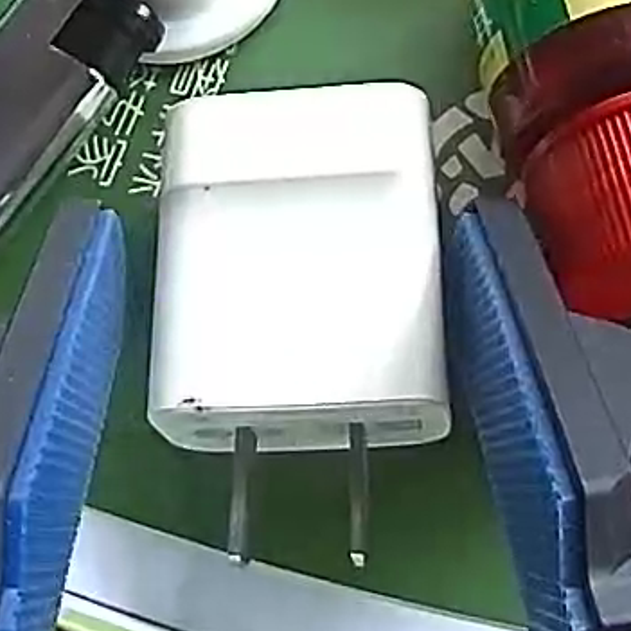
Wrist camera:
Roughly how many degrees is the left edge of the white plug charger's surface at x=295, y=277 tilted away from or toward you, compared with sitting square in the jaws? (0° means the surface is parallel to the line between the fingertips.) Away from me by 7 degrees.
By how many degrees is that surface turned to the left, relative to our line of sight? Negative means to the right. 6
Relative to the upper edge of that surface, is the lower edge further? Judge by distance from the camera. No.
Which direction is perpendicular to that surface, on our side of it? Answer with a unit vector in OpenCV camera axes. [-0.09, -0.31, -0.95]
